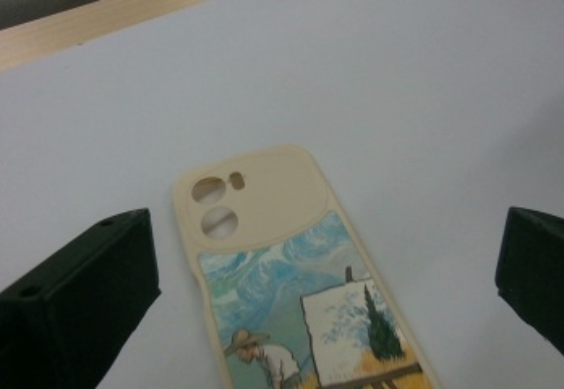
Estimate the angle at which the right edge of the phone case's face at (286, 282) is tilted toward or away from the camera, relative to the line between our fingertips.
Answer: away from the camera by 5°
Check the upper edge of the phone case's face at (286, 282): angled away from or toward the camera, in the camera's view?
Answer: away from the camera
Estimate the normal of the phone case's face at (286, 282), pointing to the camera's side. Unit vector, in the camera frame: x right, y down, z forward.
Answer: [0.05, -0.58, -0.81]
